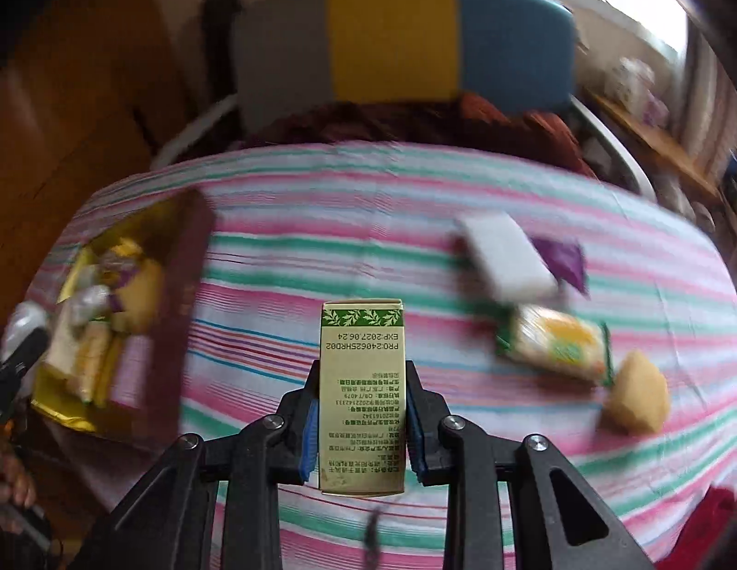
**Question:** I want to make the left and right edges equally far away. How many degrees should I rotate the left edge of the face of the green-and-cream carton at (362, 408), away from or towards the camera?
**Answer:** Turn it towards the camera by 1°.

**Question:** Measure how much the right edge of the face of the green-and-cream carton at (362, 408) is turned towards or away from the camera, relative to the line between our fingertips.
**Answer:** Towards the camera by 1°.

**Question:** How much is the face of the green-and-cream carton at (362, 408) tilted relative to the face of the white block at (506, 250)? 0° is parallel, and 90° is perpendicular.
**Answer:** 18°.

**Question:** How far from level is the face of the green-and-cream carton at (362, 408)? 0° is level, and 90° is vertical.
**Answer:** 10°.

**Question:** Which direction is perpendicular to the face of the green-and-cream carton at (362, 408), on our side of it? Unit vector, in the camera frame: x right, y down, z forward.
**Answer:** x=0.01, y=-0.42, z=-0.91

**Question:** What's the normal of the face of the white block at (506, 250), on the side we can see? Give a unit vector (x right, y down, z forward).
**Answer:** x=-0.13, y=-0.65, z=-0.75

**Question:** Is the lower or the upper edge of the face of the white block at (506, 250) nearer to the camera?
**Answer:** The lower edge.

